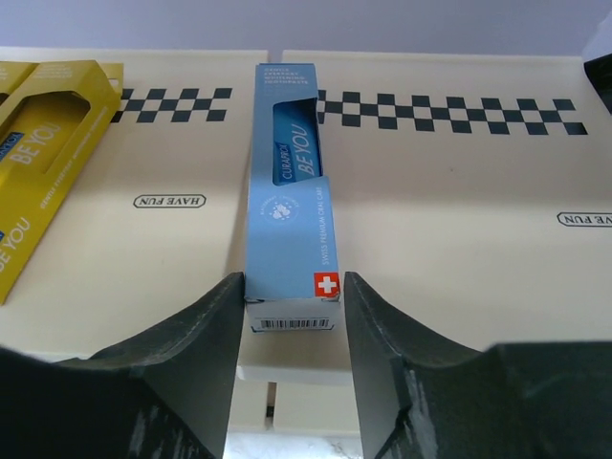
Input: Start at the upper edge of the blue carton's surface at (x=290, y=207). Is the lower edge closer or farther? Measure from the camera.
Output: closer
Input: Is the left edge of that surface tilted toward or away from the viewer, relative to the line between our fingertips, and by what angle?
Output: toward the viewer by 1 degree
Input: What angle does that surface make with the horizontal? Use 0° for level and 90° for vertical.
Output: 0 degrees
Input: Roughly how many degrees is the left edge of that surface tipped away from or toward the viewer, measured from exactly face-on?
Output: away from the viewer by 3 degrees
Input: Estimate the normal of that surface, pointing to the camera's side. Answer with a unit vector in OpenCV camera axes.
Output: (0.00, -0.58, -0.82)
